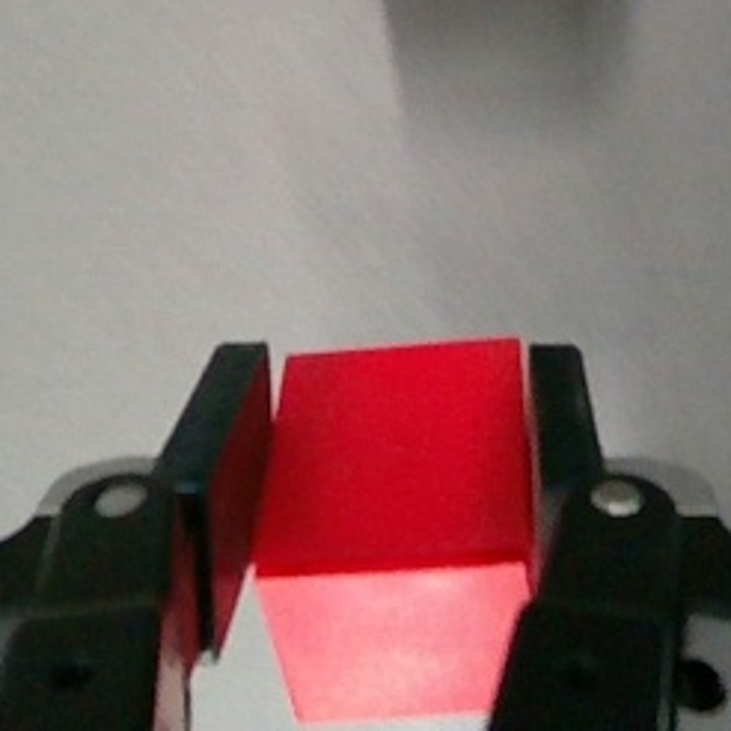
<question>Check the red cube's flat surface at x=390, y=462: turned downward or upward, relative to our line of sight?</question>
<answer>up</answer>
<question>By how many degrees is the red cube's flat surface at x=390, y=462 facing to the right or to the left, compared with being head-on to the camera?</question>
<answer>5 deg left</answer>
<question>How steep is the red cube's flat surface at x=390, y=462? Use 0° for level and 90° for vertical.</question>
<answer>86 deg</answer>
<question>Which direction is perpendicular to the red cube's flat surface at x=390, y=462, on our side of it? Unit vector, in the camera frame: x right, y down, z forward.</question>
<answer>[-0.08, -0.64, -0.76]</answer>
